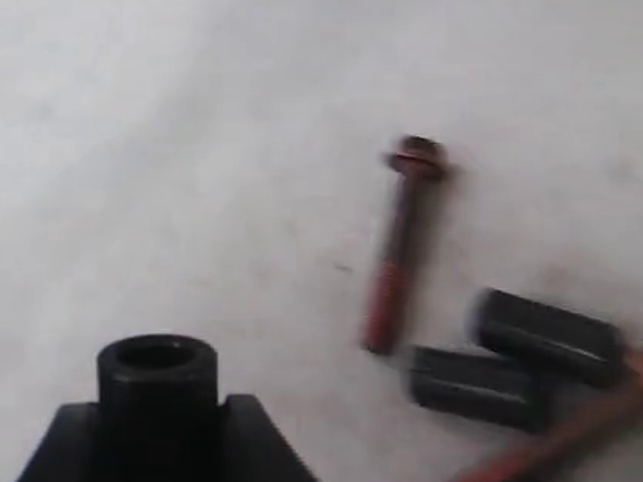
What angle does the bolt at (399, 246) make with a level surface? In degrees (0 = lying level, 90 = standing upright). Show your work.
Ends: upper (425, 138); lower (375, 353)
Axis, lower to upper (right, down, forward): x=0.23, y=-0.93, z=0.30
Up: x=-0.33, y=-0.37, z=-0.87
Result: 1°
